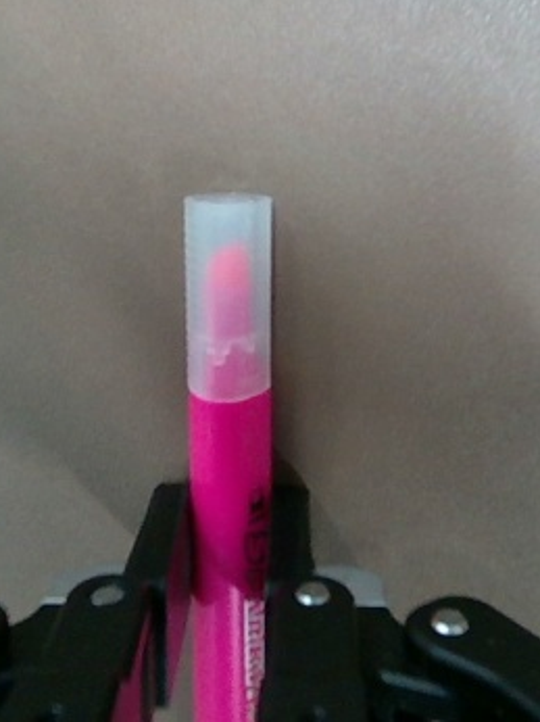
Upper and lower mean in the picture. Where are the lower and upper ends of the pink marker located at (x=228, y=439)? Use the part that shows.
(x=231, y=721) and (x=226, y=194)
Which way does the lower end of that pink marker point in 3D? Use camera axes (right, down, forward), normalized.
(0.00, 0.95, 0.32)
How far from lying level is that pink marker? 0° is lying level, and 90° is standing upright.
0°.
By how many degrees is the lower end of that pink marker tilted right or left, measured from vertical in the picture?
1° right.
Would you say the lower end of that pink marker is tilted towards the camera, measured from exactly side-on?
No.
